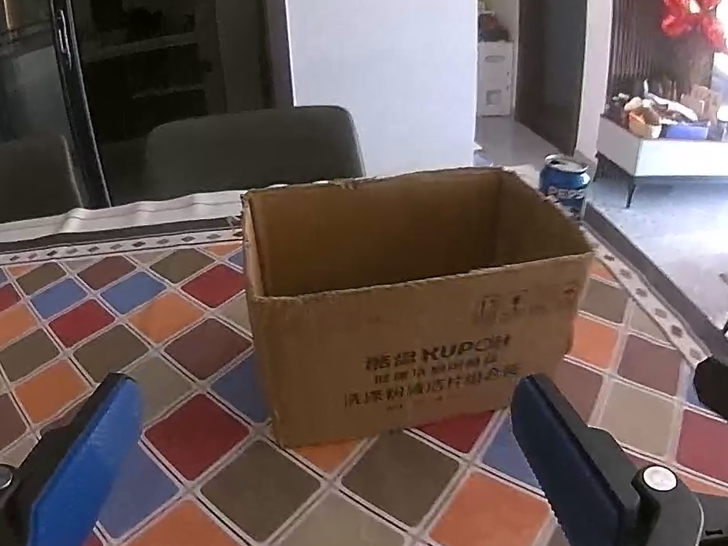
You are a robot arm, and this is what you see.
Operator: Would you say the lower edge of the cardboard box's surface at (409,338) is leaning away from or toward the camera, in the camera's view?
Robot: away
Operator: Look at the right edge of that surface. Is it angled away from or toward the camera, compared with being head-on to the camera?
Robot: away
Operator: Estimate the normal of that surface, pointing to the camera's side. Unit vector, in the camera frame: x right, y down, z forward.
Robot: x=0.20, y=0.58, z=-0.79
